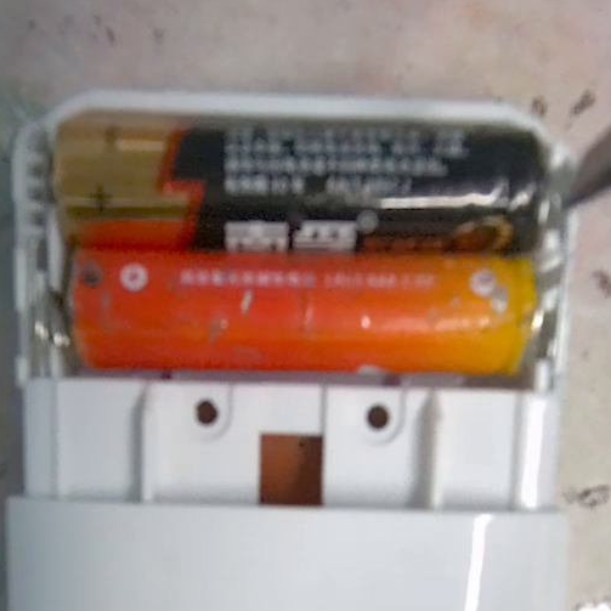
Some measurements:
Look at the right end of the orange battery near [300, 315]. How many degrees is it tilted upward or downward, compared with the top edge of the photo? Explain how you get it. Ends: right [535, 324]; left [69, 307]
Result: 2 deg down.
